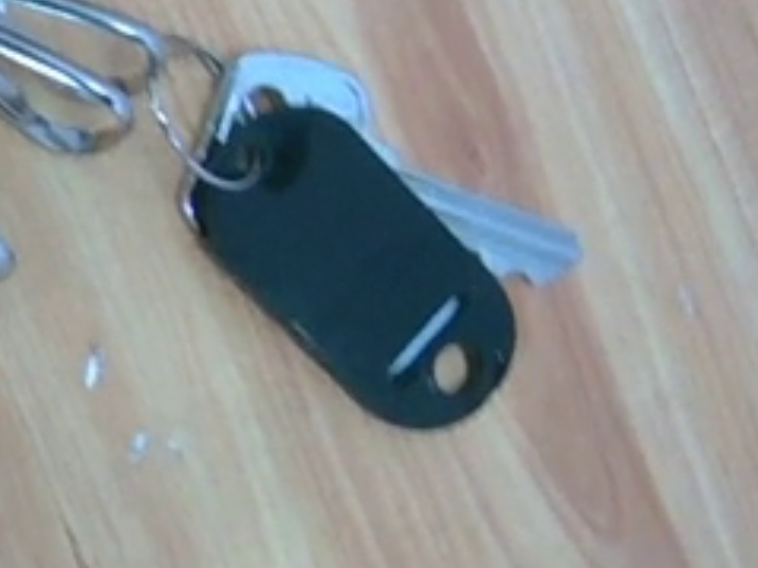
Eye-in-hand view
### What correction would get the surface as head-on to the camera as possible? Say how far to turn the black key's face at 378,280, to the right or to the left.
turn it left by 40°

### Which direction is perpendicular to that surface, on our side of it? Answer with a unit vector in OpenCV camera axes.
(0.64, 0.14, -0.75)

